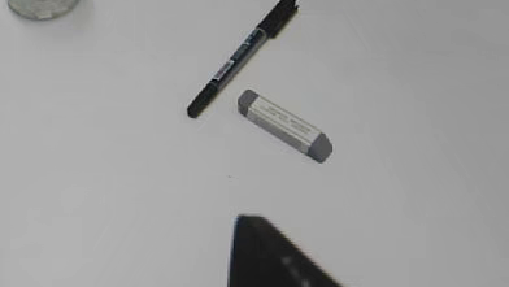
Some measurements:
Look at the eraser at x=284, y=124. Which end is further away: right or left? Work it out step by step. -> Ends: right x=330, y=152; left x=239, y=97
Axis, left to right (right, down, forward): (0.82, 0.53, -0.22)
Result: Left.
